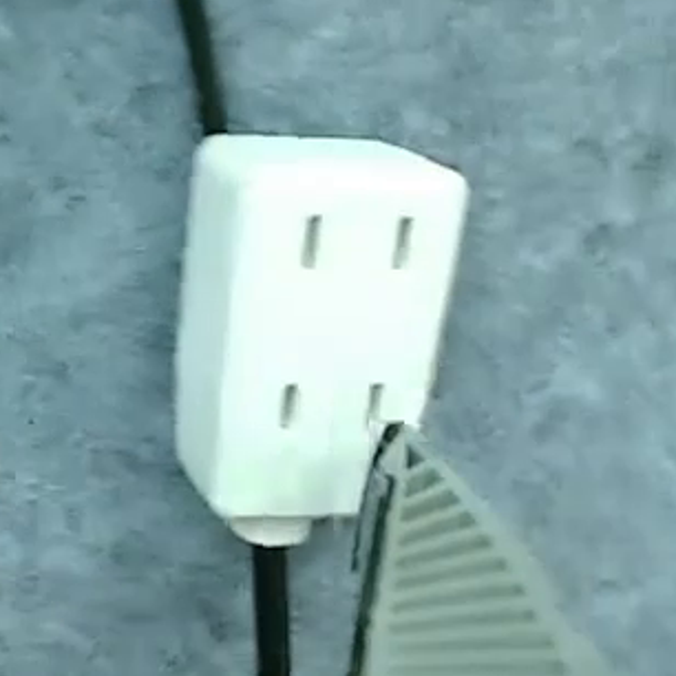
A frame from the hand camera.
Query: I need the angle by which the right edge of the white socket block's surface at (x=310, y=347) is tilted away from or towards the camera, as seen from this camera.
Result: 17 degrees away from the camera
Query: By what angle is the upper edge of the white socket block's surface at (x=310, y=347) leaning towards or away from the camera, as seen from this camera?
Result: 22 degrees towards the camera
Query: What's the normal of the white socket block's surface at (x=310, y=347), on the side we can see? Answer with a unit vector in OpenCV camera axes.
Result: (0.29, 0.35, -0.89)
